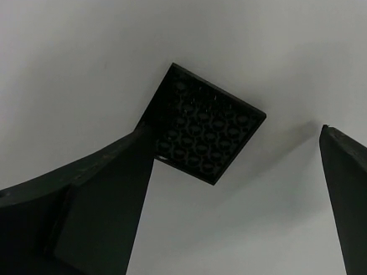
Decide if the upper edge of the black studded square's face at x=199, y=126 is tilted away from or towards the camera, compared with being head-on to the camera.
Towards the camera.
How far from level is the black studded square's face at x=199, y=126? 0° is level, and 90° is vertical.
2°.
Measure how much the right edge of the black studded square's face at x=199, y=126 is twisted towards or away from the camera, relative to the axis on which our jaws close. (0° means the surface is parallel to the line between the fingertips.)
1° away from the camera.
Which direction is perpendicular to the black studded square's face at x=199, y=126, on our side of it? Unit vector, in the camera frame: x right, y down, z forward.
x=-0.15, y=0.53, z=-0.83
